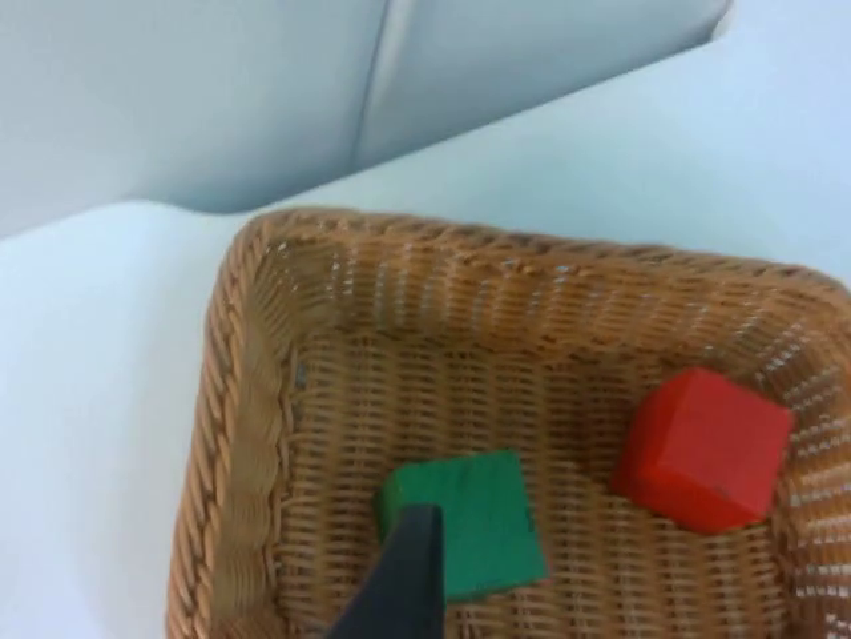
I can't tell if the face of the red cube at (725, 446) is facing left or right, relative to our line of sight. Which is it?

right

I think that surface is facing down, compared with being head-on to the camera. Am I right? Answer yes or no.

no

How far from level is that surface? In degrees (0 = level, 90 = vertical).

5°

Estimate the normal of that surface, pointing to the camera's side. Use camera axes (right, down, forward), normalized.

x=0.17, y=-0.38, z=-0.91

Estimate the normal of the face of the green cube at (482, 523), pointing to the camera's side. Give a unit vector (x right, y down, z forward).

x=0.20, y=-0.43, z=-0.88

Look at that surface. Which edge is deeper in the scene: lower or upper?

the upper edge

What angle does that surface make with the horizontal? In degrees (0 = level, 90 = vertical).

1°

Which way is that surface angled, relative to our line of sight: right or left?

right

